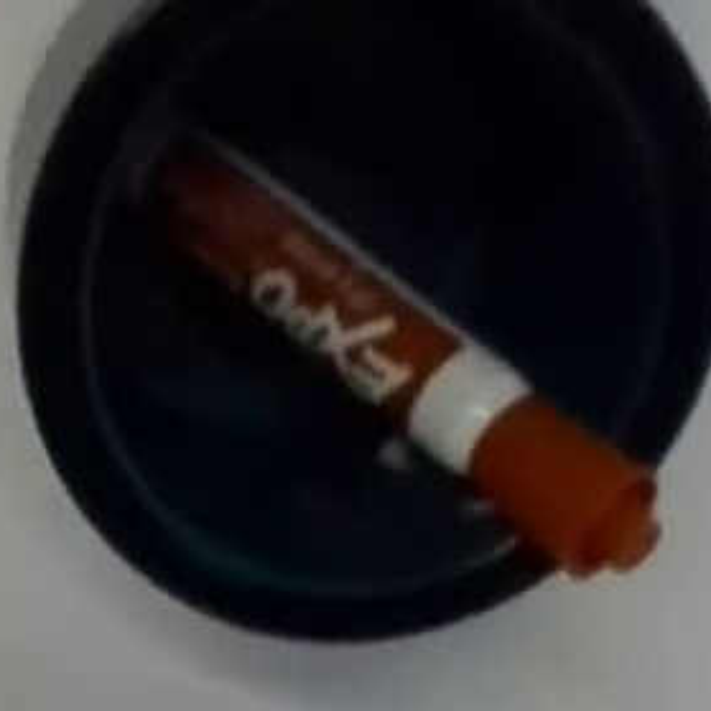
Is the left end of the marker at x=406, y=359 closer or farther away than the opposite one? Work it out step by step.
Ends: left x=168, y=155; right x=642, y=560
Axis, right to left (right, down, forward): x=-0.68, y=-0.58, z=0.45
Result: farther away
